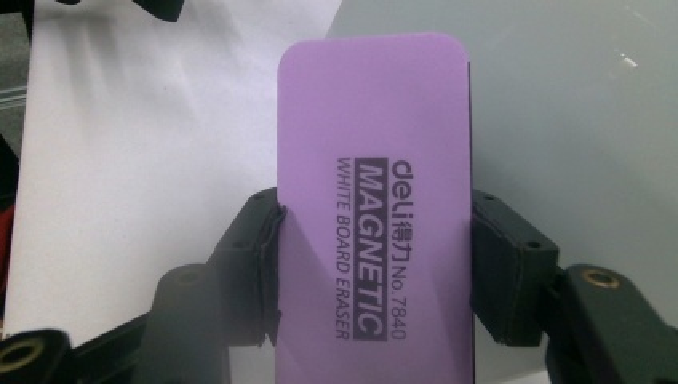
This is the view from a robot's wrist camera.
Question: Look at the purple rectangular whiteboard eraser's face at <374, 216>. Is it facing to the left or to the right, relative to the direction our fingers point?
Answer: Left.

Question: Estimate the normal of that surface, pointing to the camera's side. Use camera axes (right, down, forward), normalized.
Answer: [-0.15, -0.03, -0.99]

